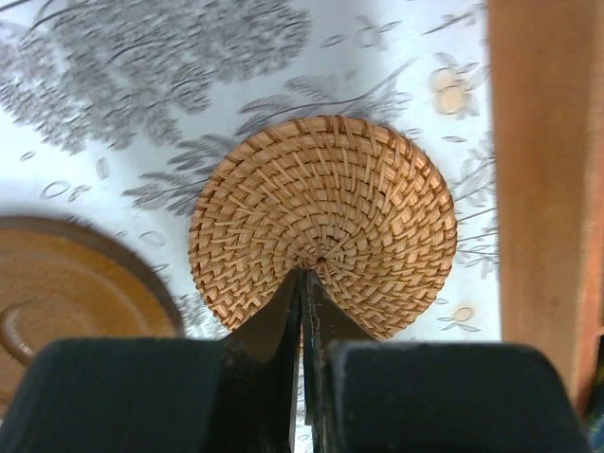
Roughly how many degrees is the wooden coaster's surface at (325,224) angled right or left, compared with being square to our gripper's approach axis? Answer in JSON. {"direction": "right", "degrees": 2}
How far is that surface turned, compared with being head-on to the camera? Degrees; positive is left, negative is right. -5
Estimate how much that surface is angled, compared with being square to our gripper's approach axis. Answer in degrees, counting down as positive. -27
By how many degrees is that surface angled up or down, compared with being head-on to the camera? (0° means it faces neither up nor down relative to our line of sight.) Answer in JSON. {"direction": "down", "degrees": 22}
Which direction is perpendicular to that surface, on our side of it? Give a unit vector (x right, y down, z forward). [0.02, 0.38, -0.93]
